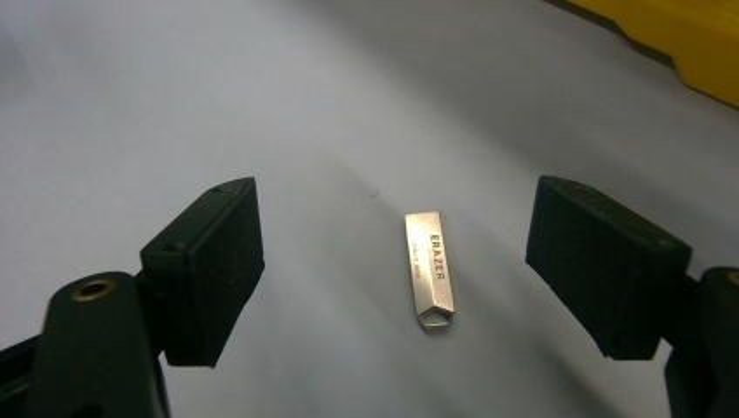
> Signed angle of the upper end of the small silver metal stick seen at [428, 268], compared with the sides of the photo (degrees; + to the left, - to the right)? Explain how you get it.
Ends: upper [421, 212]; lower [436, 327]
Result: 8
